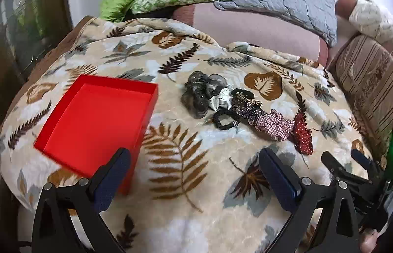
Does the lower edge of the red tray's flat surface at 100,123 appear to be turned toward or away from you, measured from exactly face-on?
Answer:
toward
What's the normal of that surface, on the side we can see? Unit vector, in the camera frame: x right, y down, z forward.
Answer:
x=0.13, y=-0.55, z=-0.83
